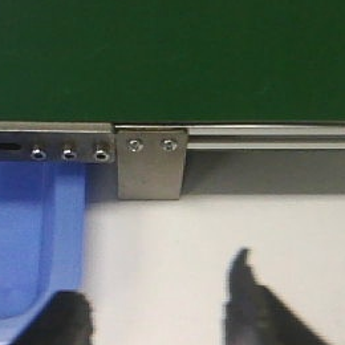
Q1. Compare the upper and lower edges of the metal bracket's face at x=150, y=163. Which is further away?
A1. Lower

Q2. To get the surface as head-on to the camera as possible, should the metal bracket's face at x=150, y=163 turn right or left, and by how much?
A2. Turn it 4° left

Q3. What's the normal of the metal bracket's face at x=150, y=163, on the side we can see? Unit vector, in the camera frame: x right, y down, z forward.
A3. (0.05, 0.89, -0.46)

